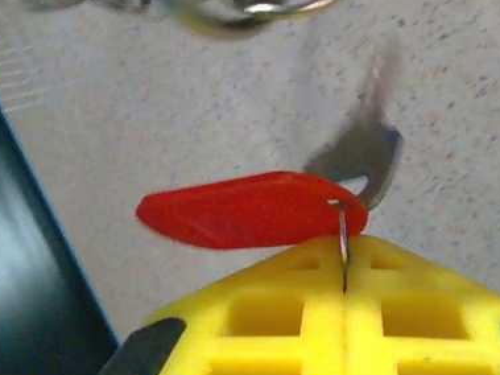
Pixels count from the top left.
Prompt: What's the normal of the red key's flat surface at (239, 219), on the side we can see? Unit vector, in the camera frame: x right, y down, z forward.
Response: [-0.20, 0.82, -0.54]

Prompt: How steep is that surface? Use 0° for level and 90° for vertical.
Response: 41 degrees.

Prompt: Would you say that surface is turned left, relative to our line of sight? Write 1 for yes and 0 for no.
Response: 1

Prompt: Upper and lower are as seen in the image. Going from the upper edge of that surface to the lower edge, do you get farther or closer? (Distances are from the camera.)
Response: Farther.

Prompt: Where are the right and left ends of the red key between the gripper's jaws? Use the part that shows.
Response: (366, 202) and (136, 222)

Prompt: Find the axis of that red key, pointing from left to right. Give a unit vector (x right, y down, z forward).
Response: [0.91, -0.08, -0.41]

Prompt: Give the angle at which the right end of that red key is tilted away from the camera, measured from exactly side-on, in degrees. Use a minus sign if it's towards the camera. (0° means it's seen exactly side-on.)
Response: -25

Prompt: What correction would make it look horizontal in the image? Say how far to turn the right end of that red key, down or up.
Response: Turn it 5 degrees down.

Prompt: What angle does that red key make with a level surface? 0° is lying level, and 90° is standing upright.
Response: 26 degrees.

